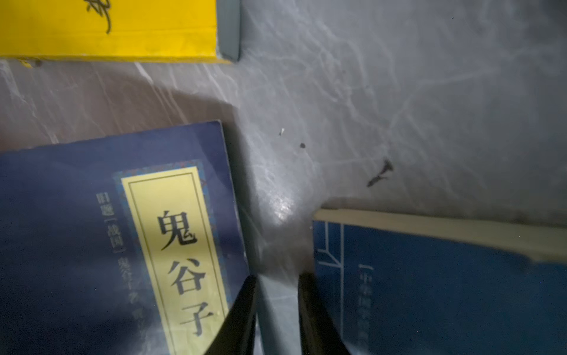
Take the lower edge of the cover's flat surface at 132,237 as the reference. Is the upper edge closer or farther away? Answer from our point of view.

Closer.

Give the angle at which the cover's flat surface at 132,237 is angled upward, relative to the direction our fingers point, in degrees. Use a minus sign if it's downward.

16

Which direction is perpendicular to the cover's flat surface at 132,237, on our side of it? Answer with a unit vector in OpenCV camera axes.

(0.17, 0.21, -0.96)

